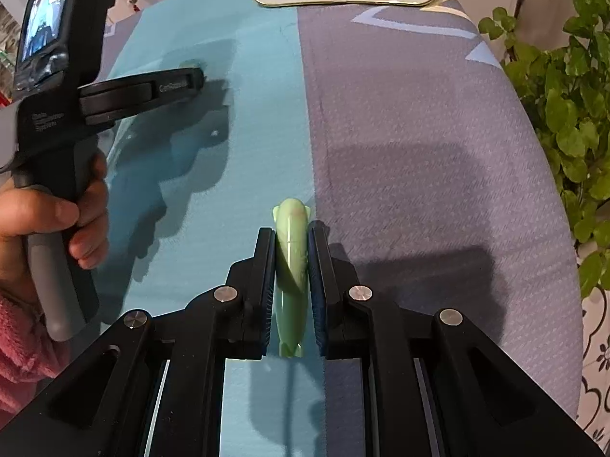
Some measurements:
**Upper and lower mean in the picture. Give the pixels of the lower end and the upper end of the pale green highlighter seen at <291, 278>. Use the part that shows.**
<290, 357> and <292, 198>

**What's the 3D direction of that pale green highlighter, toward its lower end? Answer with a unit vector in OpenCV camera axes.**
(0.00, 1.00, -0.04)

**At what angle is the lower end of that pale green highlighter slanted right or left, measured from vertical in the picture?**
1 degree left

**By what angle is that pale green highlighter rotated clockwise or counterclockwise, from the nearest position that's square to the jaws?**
1 degree clockwise

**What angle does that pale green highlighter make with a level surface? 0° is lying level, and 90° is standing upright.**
14 degrees

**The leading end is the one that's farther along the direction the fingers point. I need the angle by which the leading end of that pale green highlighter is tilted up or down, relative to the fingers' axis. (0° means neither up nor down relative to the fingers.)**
59 degrees up

